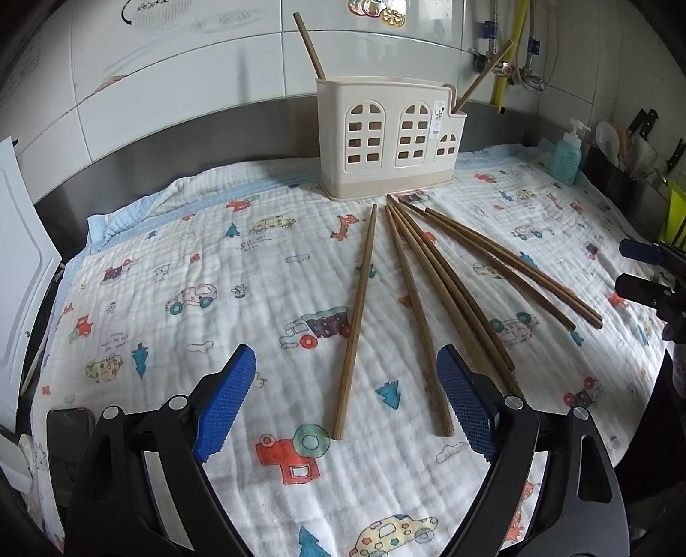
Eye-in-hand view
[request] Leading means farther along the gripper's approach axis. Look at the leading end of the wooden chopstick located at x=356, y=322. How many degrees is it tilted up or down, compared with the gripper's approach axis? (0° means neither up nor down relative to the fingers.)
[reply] Up by 32 deg
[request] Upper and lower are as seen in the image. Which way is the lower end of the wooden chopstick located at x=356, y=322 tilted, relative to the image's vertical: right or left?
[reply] Left
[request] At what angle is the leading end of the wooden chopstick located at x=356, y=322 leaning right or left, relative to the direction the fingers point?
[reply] Right by 11 deg
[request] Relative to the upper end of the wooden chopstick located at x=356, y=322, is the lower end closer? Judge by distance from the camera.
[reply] Yes
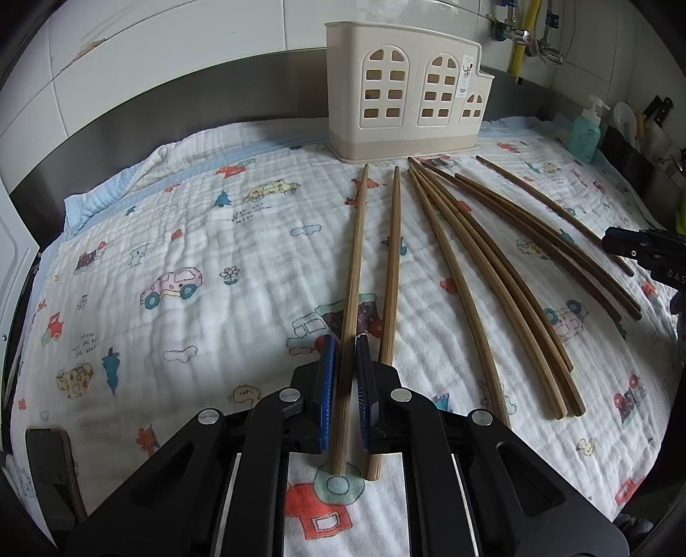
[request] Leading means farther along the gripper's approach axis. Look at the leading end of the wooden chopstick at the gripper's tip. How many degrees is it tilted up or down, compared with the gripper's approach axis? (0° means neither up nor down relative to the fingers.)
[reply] Up by 37 deg
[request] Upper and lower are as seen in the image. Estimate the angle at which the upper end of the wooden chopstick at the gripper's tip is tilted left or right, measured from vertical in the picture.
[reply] Right by 5 deg
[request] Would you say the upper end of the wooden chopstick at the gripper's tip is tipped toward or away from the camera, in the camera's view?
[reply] Away
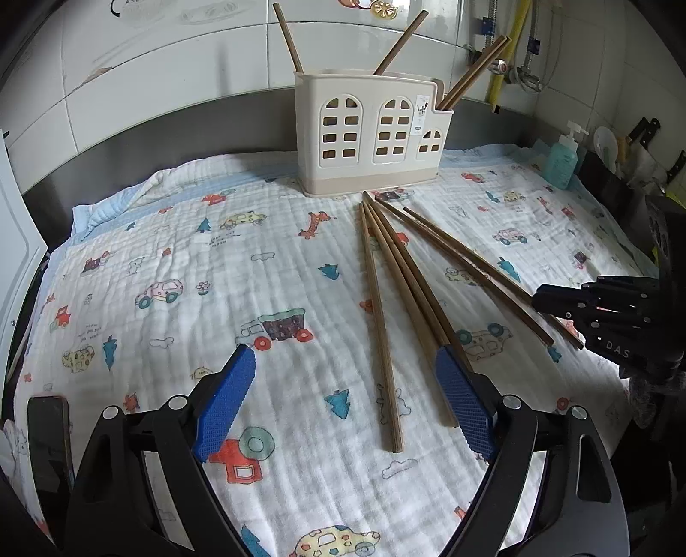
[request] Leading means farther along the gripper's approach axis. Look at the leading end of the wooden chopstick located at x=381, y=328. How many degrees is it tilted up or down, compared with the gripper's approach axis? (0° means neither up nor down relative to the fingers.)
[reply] Up by 34 deg
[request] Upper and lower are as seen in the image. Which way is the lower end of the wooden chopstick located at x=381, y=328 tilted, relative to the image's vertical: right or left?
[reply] Right
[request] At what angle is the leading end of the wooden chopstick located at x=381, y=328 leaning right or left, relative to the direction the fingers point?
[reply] Left by 4 deg
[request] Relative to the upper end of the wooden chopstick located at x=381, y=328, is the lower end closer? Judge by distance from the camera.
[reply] Yes
